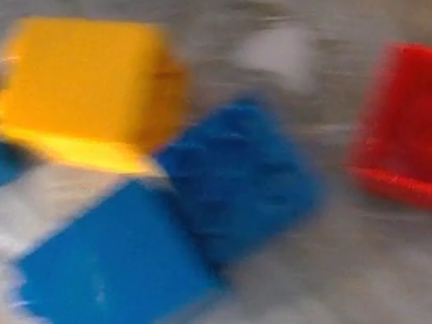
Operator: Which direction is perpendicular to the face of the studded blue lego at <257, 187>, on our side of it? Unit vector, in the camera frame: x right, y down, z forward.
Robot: x=-0.08, y=-0.18, z=-0.98
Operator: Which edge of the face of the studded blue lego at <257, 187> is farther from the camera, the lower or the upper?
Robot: the upper edge
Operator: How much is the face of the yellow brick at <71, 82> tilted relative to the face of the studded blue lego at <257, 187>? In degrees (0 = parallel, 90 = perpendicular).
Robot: 10 degrees
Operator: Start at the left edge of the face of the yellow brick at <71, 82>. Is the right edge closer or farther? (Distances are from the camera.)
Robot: closer
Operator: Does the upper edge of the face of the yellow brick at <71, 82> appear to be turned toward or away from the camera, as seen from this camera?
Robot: away from the camera
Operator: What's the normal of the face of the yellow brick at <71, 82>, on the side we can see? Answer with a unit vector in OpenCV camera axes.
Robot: x=-0.21, y=-0.27, z=-0.94
